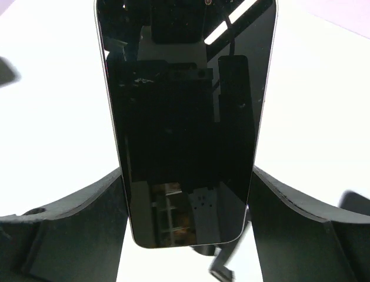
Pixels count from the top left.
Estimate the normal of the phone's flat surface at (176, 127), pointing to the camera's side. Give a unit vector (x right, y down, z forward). [0.13, 0.42, -0.90]
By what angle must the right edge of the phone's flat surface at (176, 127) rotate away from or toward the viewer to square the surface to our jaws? Turn it toward the viewer by 9°
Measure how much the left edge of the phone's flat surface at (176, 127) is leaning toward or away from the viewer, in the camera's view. Toward by 6°
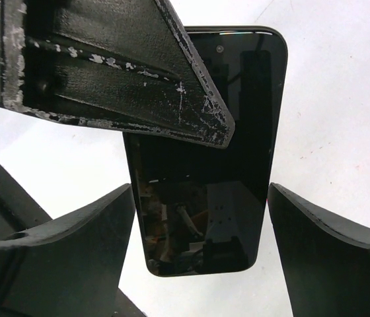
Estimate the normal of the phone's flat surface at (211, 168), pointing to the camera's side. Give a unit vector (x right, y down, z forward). [-0.02, 0.46, -0.89]
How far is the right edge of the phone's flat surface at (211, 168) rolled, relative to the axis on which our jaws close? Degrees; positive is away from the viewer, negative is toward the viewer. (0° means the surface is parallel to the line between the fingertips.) 3
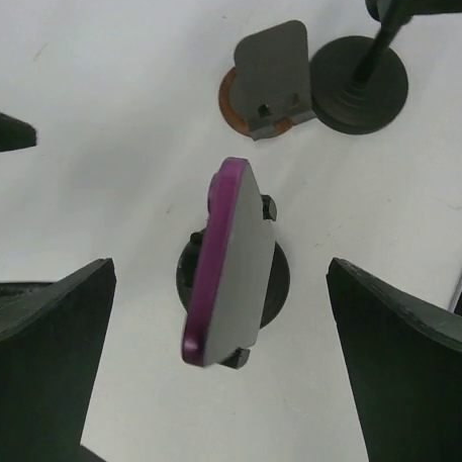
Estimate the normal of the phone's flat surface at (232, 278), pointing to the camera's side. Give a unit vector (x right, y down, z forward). [0.96, 0.15, -0.23]
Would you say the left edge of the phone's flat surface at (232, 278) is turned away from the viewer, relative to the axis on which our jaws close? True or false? False
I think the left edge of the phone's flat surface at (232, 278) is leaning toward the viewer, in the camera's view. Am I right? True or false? True
